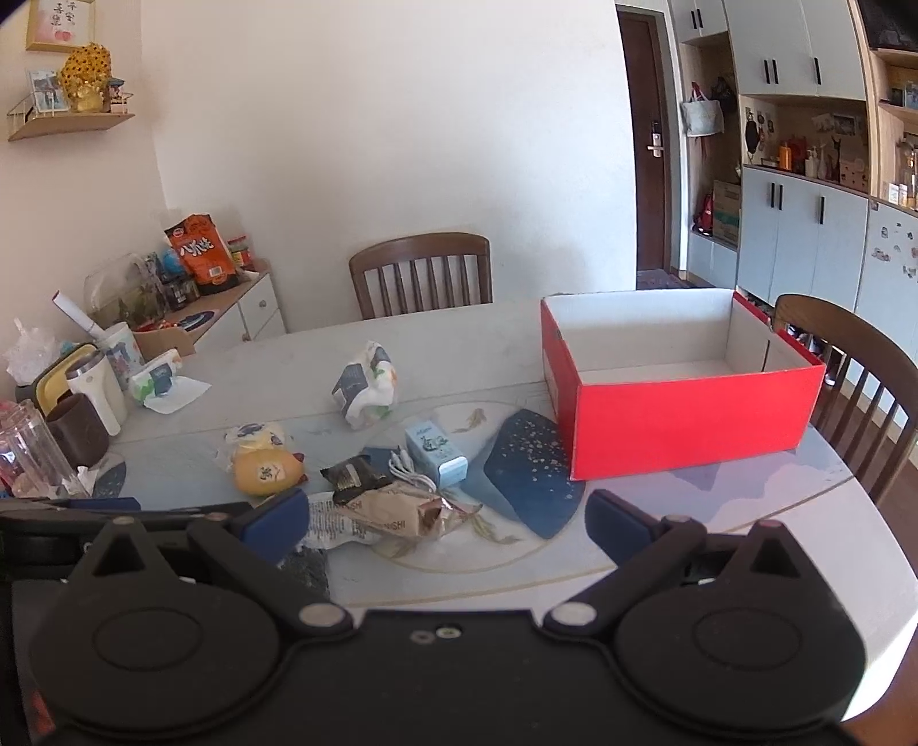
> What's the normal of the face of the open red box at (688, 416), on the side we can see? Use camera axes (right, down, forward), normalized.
x=-0.04, y=0.54, z=-0.84
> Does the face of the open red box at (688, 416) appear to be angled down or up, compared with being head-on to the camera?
Down
